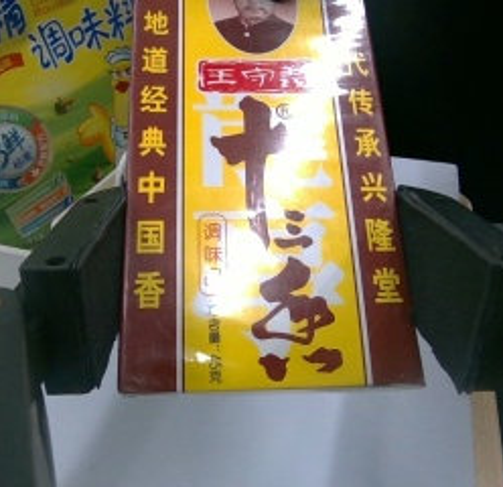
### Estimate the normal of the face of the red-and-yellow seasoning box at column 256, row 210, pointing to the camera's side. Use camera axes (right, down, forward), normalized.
(0.09, -0.33, -0.94)

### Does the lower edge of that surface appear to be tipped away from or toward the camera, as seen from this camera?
toward the camera

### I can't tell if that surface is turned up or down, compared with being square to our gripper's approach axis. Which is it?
up

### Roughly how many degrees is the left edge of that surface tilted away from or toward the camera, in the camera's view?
toward the camera by 6°

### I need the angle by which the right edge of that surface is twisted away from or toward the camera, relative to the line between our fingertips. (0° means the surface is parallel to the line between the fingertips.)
away from the camera by 3°

